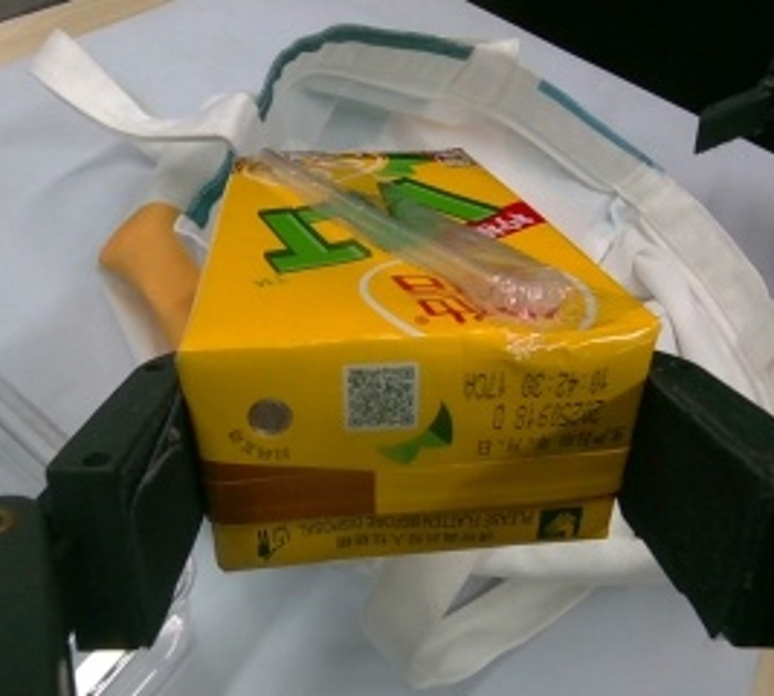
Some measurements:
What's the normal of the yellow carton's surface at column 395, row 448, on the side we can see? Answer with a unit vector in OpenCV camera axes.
(0.11, 0.41, -0.91)
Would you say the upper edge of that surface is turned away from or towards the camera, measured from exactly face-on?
towards
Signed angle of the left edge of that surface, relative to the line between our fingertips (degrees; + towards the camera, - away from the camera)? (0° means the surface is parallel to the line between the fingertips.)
3
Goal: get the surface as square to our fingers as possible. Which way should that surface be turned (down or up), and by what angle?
turn it 6° up
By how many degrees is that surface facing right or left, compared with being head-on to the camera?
8° right
